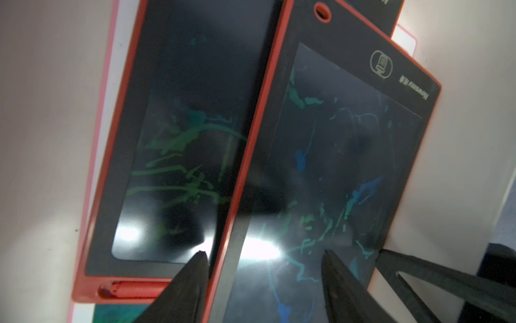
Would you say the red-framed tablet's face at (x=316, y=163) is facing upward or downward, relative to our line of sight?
Downward
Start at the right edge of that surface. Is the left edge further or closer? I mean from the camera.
Closer
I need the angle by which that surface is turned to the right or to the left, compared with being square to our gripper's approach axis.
20° to the right
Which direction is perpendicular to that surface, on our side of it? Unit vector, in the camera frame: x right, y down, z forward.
[0.32, 0.23, -0.92]
